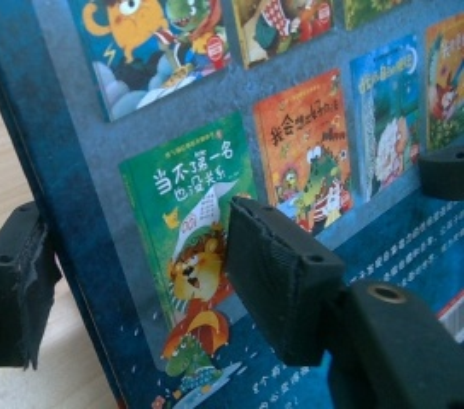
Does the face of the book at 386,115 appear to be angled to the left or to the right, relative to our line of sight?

to the right

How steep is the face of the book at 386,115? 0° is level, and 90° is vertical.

47°

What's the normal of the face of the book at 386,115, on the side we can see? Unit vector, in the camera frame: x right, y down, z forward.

[0.64, 0.14, -0.76]

